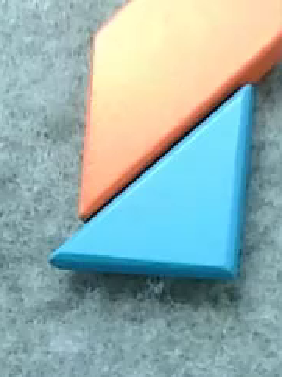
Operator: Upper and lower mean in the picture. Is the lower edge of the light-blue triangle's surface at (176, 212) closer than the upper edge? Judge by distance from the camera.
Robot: Yep
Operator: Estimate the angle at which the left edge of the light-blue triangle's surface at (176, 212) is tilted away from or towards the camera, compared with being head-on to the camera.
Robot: 7° away
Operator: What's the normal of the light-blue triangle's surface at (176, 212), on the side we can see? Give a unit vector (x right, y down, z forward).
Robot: (-0.16, -0.35, -0.92)
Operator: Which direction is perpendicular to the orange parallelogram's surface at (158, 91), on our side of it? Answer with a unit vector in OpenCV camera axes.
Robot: (-0.18, -0.27, -0.95)
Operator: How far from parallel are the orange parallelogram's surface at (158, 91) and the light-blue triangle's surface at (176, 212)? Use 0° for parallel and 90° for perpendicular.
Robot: 5°
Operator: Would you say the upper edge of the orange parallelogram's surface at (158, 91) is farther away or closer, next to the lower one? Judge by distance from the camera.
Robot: Farther away
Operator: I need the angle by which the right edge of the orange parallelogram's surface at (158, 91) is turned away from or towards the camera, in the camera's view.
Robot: 10° towards
